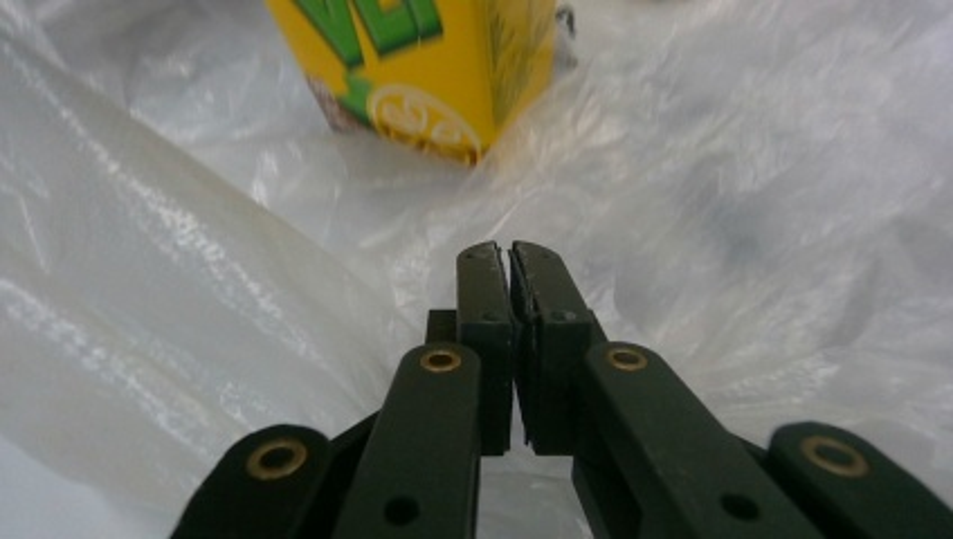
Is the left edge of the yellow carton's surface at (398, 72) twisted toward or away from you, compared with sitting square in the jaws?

away

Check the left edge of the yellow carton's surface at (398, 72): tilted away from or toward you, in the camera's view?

away

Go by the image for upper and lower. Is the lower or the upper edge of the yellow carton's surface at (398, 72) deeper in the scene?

lower

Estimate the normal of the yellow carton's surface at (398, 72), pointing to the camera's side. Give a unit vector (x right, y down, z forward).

x=-0.43, y=0.83, z=-0.36

